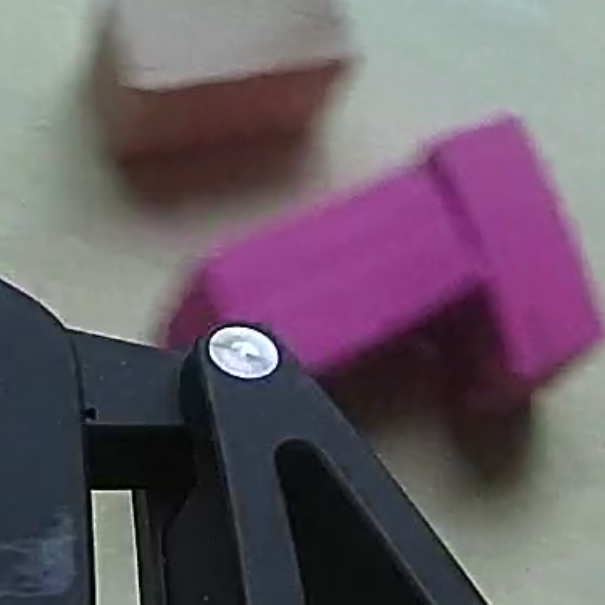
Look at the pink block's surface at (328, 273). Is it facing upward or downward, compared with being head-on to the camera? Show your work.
Normal (right, down, forward): x=0.39, y=-0.41, z=-0.83
Result: Up
